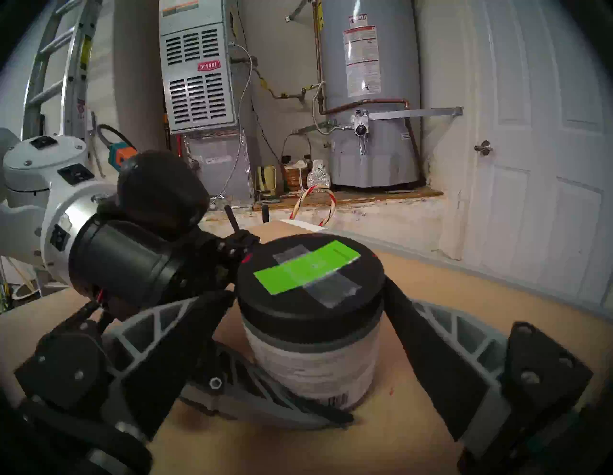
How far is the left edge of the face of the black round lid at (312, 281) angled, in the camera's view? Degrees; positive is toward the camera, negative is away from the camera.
-4
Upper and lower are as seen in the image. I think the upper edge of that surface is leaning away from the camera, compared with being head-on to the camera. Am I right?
Yep
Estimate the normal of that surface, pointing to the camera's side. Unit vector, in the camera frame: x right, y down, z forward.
[-0.06, -0.86, -0.51]
